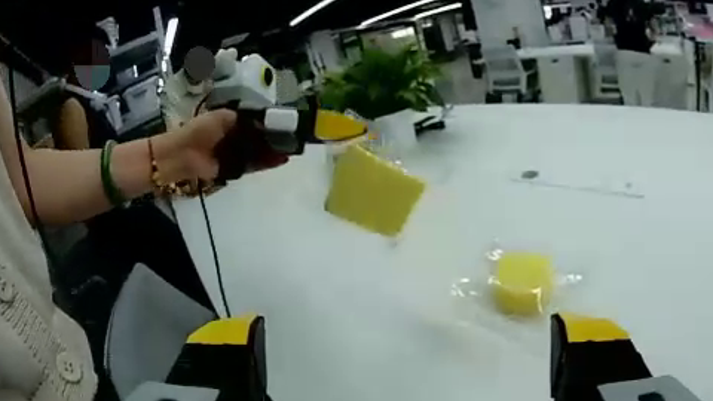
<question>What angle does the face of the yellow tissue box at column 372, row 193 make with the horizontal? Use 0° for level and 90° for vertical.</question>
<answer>64°</answer>
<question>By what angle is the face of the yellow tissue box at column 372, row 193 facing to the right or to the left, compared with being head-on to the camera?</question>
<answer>left by 6°</answer>
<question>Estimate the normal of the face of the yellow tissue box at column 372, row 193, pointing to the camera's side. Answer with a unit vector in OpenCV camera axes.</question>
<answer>x=-0.15, y=0.00, z=-0.99</answer>
